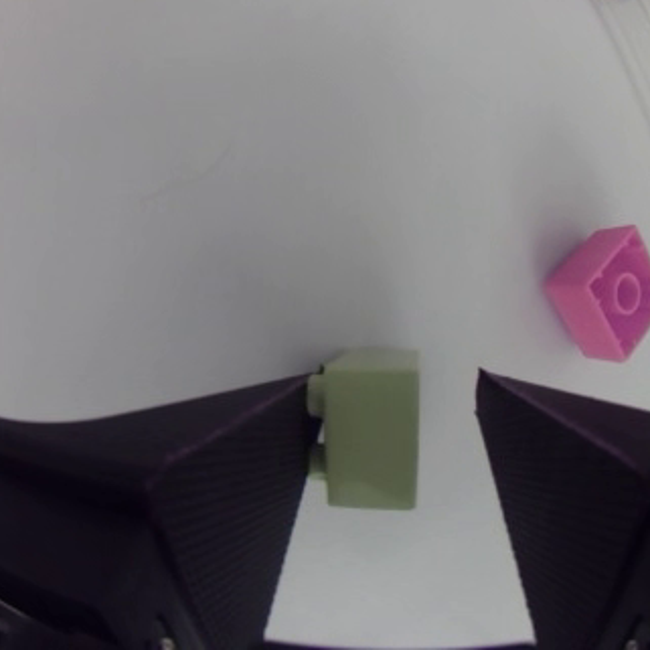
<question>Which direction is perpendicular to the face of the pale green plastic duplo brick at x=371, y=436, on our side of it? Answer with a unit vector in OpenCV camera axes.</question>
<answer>(-0.10, 0.12, -0.99)</answer>
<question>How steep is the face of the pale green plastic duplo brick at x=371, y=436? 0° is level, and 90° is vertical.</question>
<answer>18°.</answer>
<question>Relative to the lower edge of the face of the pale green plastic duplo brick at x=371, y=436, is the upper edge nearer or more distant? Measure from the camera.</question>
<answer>Nearer.</answer>
